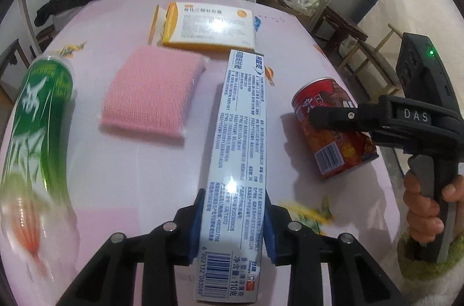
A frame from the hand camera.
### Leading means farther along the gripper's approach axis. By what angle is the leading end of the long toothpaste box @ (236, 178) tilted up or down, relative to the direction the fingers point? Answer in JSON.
{"direction": "up", "degrees": 48}

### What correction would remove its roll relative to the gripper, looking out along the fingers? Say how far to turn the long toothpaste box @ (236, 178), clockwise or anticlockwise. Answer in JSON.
{"turn": "anticlockwise", "degrees": 6}

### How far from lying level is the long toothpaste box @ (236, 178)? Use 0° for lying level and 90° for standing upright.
1 deg.

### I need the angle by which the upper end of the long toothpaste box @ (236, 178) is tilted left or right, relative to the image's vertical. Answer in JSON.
{"direction": "right", "degrees": 5}

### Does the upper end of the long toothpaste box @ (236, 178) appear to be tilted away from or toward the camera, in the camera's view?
Away.

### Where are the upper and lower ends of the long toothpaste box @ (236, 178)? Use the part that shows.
(245, 50) and (225, 303)

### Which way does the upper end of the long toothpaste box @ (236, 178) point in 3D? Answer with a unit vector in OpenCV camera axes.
[0.08, -0.90, 0.44]

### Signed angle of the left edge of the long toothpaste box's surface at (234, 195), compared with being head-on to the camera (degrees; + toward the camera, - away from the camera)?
10

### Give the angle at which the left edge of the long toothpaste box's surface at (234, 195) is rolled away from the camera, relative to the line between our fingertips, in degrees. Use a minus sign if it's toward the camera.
-8

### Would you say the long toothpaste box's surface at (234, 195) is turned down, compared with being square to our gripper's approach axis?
No.

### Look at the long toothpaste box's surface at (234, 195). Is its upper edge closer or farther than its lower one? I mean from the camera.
Farther.

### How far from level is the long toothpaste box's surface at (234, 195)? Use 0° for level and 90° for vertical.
5 deg.

